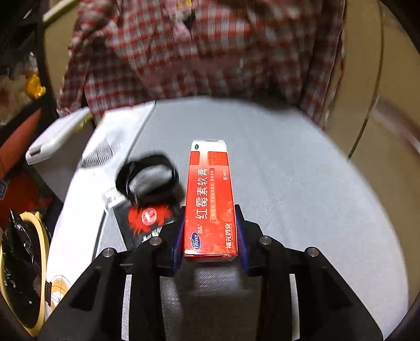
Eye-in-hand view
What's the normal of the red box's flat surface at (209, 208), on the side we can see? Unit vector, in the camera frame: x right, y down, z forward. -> [0.03, -0.68, -0.74]
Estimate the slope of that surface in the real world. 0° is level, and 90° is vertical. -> 4 degrees
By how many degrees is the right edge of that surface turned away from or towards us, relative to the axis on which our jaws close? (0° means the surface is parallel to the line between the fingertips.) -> 1 degree away
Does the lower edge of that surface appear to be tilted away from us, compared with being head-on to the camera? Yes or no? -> No
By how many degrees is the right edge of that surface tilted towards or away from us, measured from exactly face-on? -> 1 degree away
